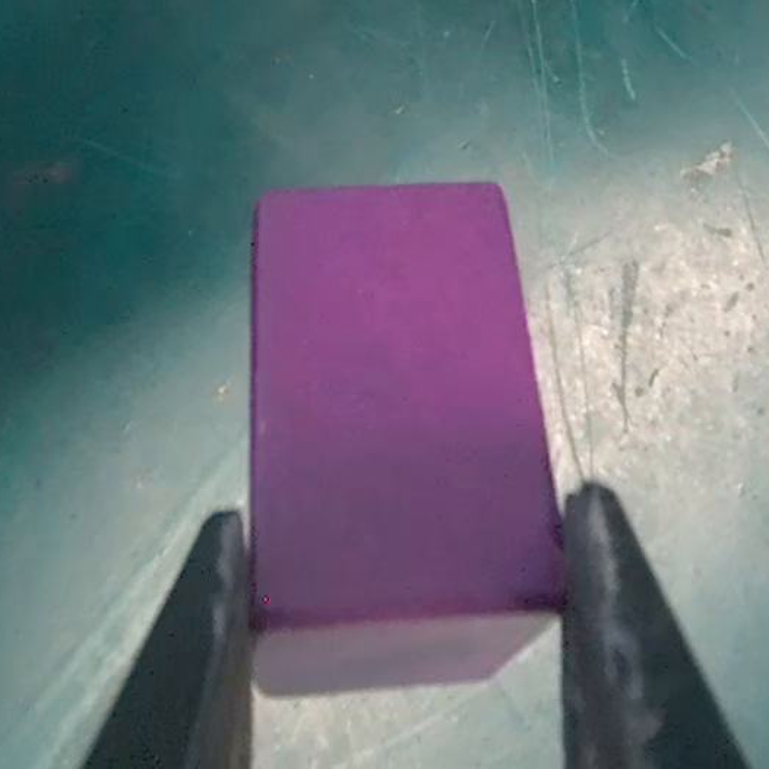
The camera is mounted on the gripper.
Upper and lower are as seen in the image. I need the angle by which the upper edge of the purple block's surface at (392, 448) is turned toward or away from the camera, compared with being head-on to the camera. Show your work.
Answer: Normal (right, down, forward): x=0.06, y=-0.32, z=-0.95
Result: 16 degrees away from the camera
